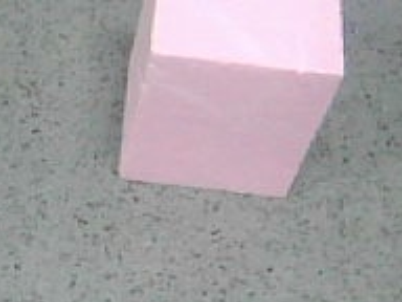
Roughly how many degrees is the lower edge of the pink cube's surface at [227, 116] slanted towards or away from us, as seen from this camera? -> Away by 45 degrees.
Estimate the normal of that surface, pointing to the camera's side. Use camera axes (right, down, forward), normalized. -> x=-0.03, y=0.73, z=-0.69
